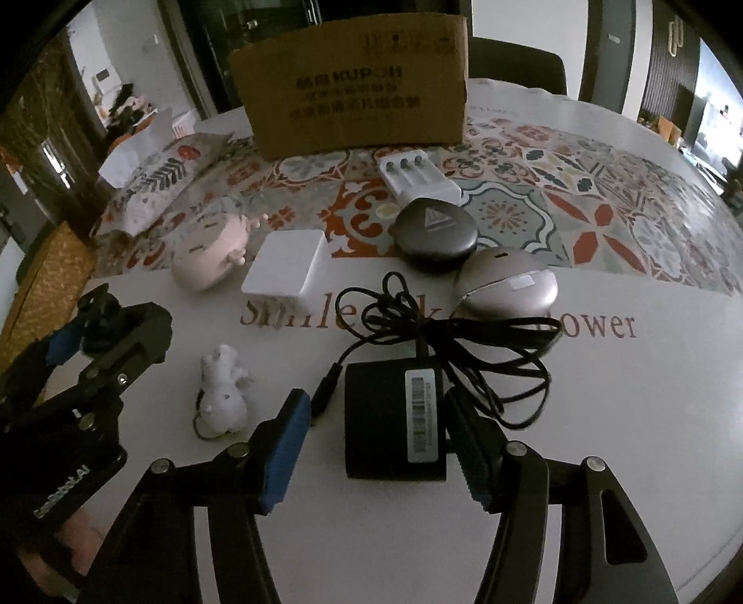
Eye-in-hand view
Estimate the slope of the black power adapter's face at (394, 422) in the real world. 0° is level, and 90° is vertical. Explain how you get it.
Normal (right, down, forward): x=-0.10, y=-0.44, z=-0.89
Up: x=-0.13, y=-0.54, z=-0.83
Result: 7 deg
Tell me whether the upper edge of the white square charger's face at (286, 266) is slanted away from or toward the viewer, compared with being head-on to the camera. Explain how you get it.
Normal (right, down, forward): x=-0.13, y=-0.54, z=-0.83
Result: away
